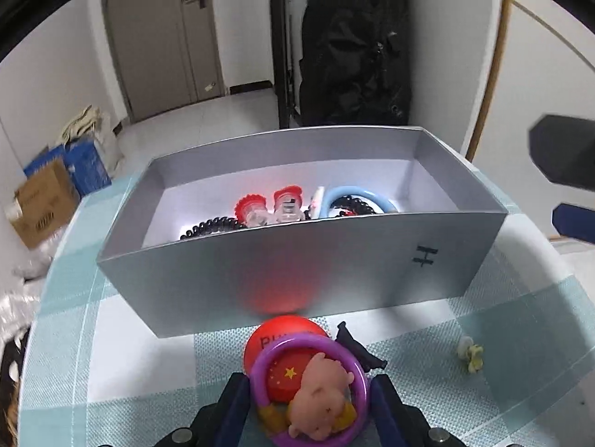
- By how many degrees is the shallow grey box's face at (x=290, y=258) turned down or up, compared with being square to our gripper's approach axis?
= down by 40°
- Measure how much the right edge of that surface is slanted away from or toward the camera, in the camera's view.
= away from the camera by 8°
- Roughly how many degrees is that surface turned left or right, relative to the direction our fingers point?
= right by 10°
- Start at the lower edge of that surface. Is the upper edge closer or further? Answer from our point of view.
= closer
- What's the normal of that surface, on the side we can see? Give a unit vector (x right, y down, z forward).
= (0.11, 0.61, -0.79)
